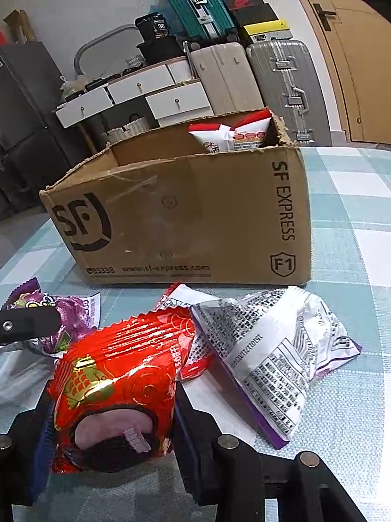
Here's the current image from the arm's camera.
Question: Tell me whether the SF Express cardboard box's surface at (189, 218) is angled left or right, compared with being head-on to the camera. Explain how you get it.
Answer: Normal (right, down, forward): [-0.25, 0.61, -0.75]
Result: left

